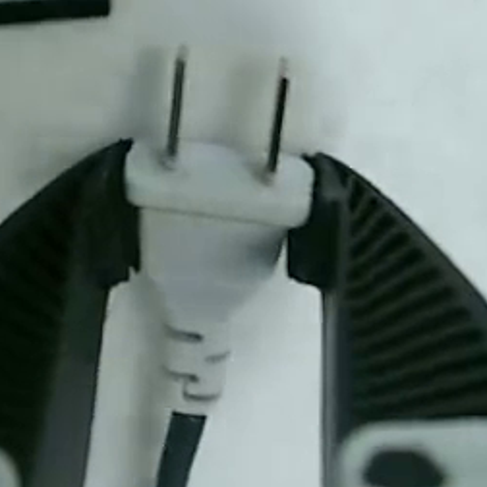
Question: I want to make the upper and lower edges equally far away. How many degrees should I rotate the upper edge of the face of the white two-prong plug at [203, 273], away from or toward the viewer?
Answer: Turn it away from the viewer by 45°.

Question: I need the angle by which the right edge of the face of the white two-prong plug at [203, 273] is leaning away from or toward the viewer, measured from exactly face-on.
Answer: Toward by 2°.

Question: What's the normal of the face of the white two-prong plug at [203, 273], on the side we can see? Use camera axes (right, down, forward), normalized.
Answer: x=0.01, y=0.69, z=-0.73

